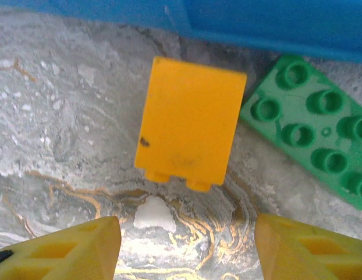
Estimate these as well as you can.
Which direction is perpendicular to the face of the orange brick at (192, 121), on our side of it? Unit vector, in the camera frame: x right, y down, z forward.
[-0.09, 0.11, -0.99]
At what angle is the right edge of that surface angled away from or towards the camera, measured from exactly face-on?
2 degrees towards the camera.
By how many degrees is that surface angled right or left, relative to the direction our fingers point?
4 degrees left.
